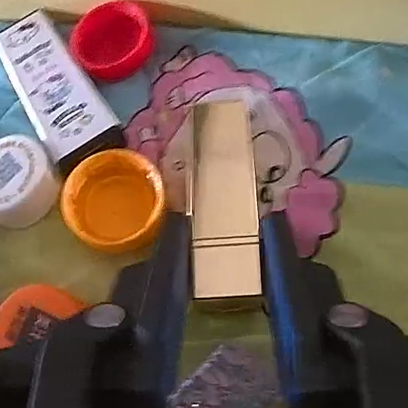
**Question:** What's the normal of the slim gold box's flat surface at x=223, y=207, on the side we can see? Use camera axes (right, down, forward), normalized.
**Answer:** (-0.11, -0.41, -0.90)

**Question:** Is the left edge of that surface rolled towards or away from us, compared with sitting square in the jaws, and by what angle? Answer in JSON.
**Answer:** {"direction": "away", "degrees": 4}

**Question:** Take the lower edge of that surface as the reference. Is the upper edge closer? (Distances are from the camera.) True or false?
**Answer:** False.

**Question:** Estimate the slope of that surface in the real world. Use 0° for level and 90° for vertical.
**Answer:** 0 deg.

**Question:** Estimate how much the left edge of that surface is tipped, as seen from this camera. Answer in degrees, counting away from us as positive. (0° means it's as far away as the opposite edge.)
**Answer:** 5

